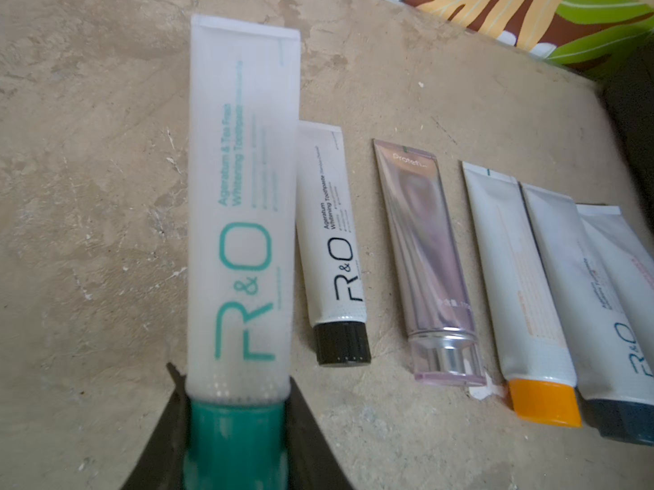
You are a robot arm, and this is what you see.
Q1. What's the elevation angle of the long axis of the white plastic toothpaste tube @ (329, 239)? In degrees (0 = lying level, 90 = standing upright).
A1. 9°.

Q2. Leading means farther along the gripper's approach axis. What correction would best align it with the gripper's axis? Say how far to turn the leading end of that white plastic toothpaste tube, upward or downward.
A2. Turn it downward by 31°.

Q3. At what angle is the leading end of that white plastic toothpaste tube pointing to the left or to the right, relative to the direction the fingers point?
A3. To the right by 6°.

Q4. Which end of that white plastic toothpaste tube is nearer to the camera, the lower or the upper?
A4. The lower end.

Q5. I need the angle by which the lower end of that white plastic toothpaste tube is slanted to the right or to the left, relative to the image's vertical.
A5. To the right by 5°.

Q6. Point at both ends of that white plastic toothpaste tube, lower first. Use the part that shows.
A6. (339, 366) and (320, 118)

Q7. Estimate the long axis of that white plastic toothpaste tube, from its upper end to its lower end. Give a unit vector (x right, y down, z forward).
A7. [0.06, 0.88, -0.48]

